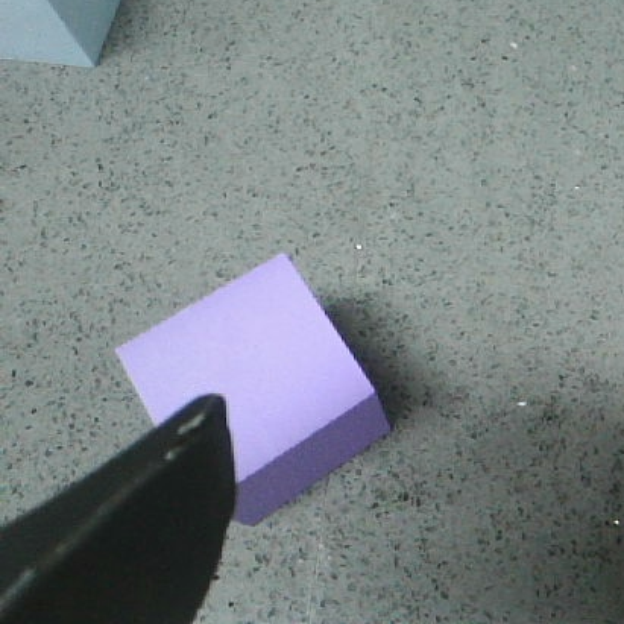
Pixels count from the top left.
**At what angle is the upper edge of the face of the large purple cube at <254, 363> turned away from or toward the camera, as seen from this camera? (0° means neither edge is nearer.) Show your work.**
Normal (right, down, forward): [-0.16, -0.33, -0.93]
Result: 16° away from the camera.

